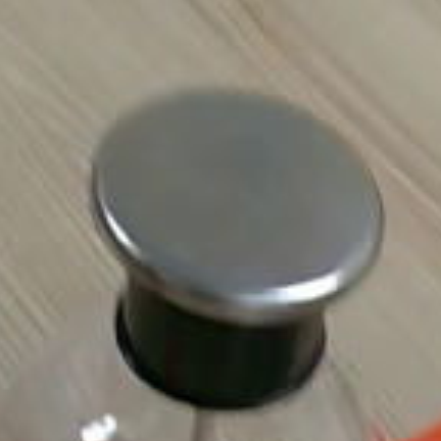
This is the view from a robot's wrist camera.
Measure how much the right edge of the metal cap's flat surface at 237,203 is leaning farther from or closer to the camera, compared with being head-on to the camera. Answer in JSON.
{"direction": "farther", "degrees": 7}
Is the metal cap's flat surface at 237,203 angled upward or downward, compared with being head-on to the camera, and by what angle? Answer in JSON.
{"direction": "up", "degrees": 43}
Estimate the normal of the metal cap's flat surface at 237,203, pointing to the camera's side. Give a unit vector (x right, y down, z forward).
(0.07, -0.68, -0.73)
